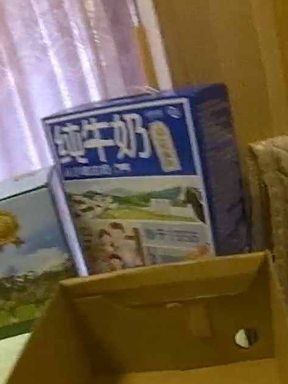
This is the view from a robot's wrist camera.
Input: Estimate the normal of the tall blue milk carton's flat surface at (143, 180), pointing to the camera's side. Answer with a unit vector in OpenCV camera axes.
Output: (-0.53, 0.34, -0.78)
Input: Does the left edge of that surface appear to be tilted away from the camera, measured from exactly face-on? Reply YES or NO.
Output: YES
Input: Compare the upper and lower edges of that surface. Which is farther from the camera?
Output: The lower edge.
